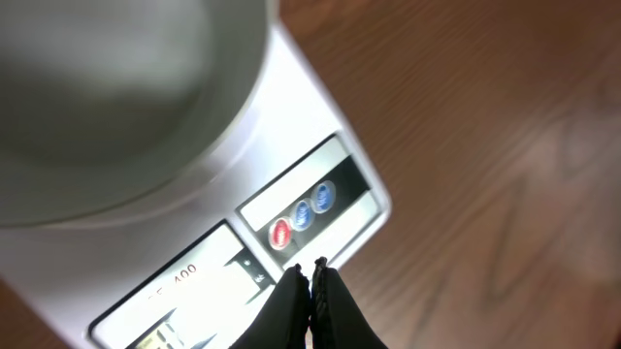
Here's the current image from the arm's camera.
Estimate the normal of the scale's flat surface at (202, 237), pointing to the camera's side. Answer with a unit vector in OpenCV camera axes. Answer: [0.44, 0.01, -0.90]
